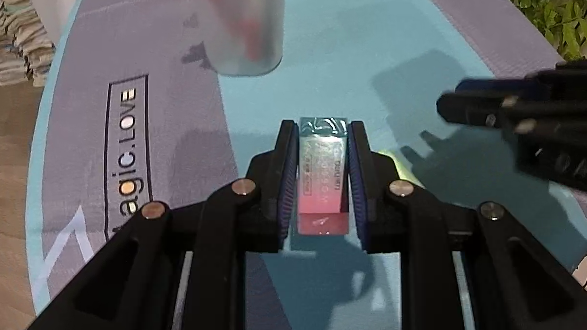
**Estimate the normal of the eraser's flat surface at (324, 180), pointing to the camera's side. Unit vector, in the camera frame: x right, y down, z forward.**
[-0.12, 0.03, -0.99]

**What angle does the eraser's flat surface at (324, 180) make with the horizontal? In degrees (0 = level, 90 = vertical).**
25 degrees

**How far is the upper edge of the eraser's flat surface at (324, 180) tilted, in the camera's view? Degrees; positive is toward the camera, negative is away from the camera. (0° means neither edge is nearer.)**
4

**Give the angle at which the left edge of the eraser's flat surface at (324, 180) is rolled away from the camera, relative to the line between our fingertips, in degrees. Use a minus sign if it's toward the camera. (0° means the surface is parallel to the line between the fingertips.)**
2

